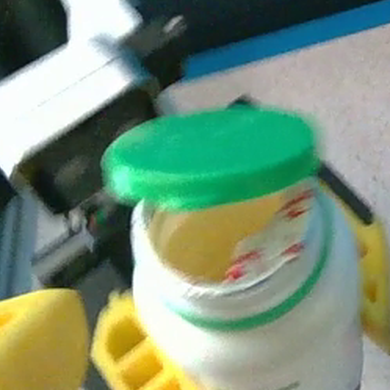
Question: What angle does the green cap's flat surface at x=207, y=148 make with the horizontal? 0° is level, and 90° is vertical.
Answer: 17 degrees

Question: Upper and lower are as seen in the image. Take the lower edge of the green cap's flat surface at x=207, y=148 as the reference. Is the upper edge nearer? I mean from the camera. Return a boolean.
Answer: false

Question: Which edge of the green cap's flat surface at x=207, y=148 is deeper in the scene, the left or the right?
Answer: left

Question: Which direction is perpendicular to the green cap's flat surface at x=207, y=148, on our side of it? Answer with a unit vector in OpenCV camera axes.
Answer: [-0.14, -0.89, -0.43]

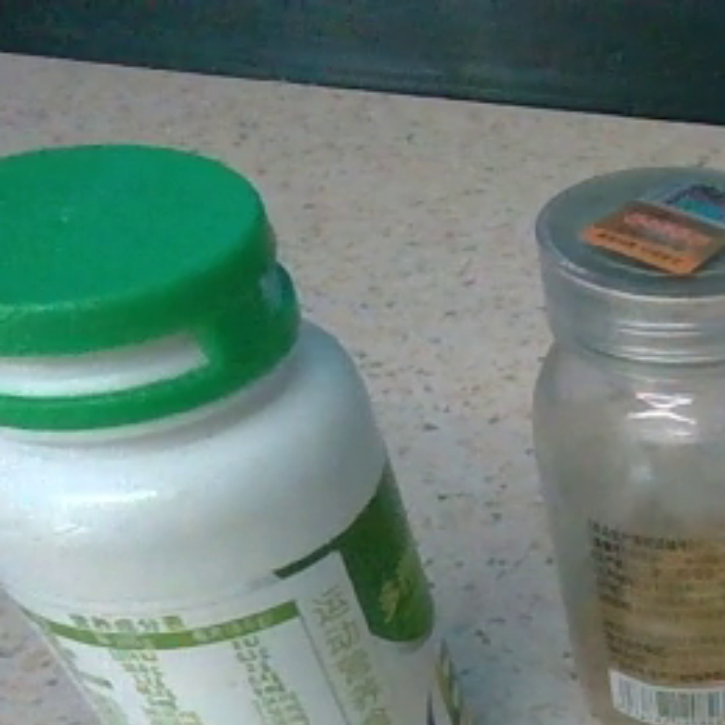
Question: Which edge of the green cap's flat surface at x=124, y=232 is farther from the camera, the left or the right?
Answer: left

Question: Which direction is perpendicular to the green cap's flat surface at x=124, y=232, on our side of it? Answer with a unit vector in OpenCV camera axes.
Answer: [-0.18, -0.82, -0.54]

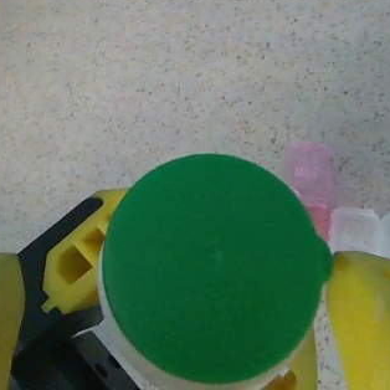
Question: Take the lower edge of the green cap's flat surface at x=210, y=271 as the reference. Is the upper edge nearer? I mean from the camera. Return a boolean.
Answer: false

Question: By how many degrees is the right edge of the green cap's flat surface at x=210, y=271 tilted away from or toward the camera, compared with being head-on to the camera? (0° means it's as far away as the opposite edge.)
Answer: 0 degrees

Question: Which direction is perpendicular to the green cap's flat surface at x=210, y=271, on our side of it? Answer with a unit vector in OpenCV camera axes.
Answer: [-0.03, -0.34, -0.94]

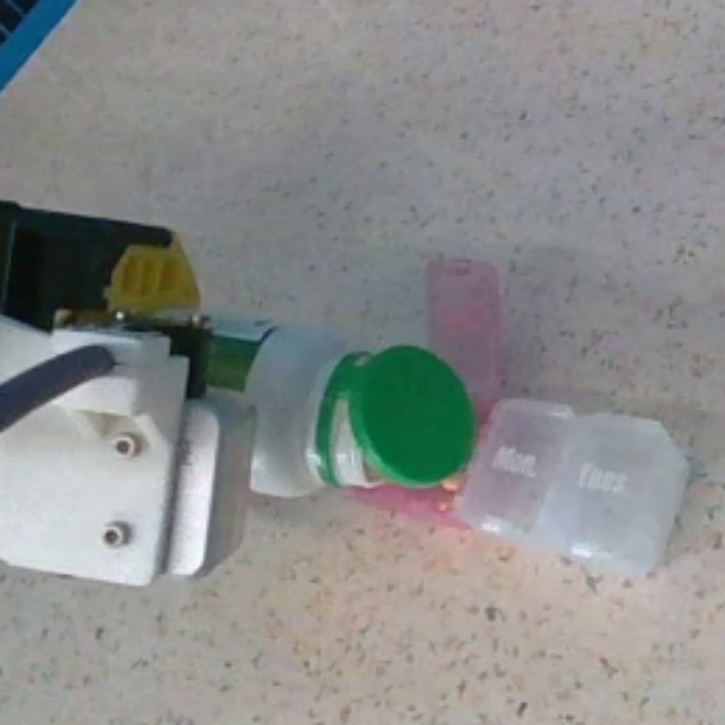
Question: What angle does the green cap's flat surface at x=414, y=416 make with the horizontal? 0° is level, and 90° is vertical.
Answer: 70 degrees

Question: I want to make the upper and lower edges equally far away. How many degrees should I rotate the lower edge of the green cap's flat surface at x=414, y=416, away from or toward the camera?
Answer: turn it 2 degrees away from the camera

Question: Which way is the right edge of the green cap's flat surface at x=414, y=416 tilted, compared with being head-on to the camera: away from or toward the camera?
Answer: away

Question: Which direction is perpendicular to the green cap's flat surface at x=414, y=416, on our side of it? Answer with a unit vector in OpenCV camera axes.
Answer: [0.50, -0.06, -0.86]

